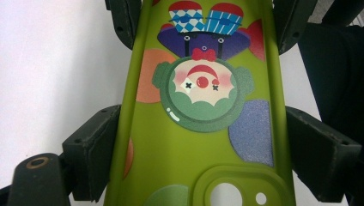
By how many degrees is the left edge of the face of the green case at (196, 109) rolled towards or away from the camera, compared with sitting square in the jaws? Away by 1°.
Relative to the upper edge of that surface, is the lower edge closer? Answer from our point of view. Yes.
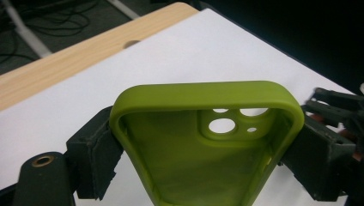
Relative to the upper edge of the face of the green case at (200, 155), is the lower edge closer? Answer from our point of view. No.
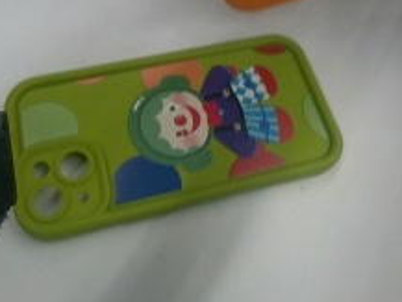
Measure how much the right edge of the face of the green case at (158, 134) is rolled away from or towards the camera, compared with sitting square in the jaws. Away by 4°.
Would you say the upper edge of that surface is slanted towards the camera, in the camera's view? No.
